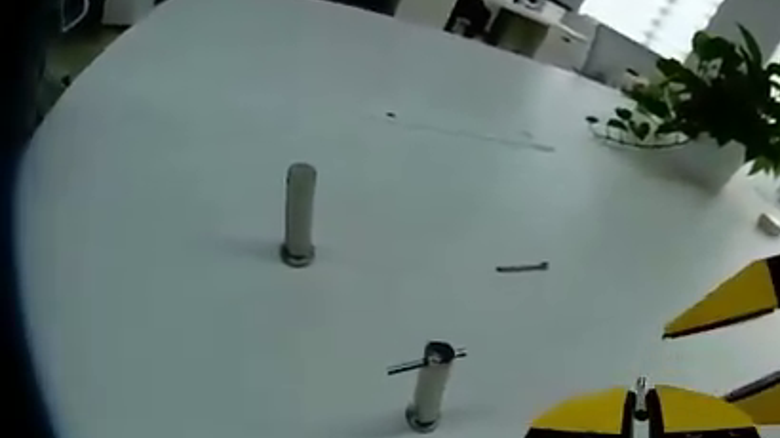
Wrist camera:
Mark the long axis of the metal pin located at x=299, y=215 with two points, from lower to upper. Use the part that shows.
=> x=299, y=267 and x=302, y=162
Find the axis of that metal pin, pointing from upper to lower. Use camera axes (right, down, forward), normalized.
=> [-0.16, 0.80, 0.57]
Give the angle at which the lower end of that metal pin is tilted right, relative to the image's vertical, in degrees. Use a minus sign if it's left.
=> -2
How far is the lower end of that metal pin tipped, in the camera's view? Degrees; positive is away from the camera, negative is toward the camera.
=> 37
